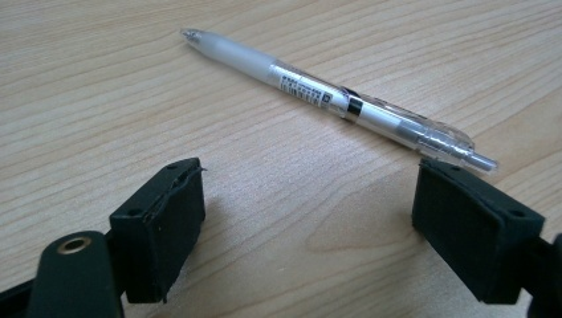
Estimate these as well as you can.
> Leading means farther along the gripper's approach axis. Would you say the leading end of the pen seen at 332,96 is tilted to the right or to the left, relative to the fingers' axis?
To the left.
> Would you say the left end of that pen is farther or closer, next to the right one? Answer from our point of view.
Farther.
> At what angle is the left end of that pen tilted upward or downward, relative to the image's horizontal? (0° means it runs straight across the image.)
23° upward.
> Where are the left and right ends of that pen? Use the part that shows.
180,33 and 497,167
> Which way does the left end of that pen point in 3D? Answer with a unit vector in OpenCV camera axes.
(-0.87, -0.44, 0.24)
